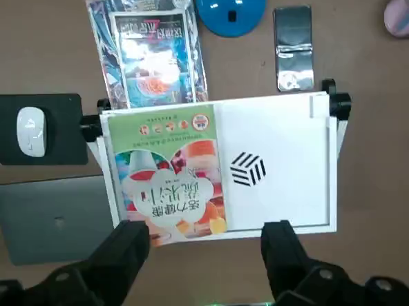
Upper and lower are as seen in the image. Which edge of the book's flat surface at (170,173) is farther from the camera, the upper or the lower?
lower
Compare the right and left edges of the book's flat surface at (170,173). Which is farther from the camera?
left
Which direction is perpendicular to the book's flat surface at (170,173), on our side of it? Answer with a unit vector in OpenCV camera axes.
(-0.09, 0.25, -0.96)
